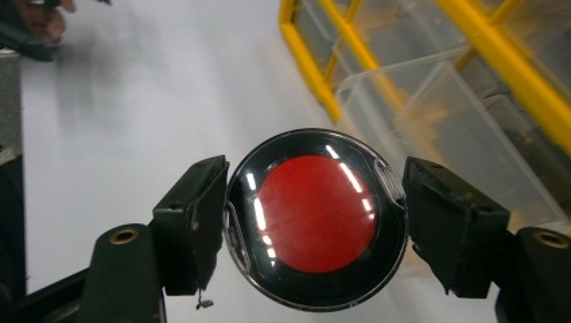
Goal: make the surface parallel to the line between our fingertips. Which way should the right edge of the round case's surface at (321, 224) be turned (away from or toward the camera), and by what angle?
Turn it away from the camera by 2°
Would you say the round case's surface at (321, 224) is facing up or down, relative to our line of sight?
Up
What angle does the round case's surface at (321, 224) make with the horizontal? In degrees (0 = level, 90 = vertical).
9°
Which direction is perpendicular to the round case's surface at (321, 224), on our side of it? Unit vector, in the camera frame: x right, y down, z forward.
[-0.02, -0.42, -0.91]
